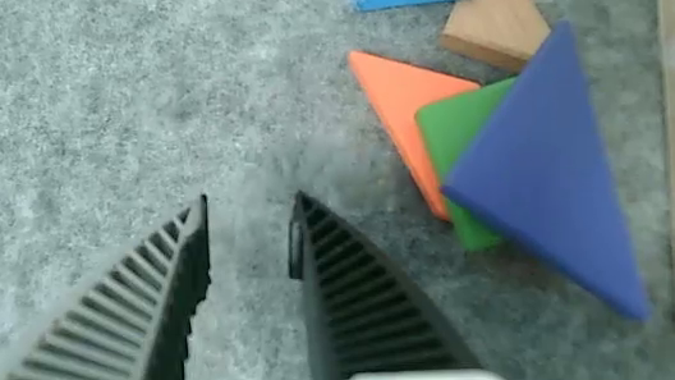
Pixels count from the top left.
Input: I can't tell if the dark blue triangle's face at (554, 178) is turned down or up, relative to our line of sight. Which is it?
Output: Up.
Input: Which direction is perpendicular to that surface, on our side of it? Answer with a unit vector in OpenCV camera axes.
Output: [-0.03, -0.14, -0.99]
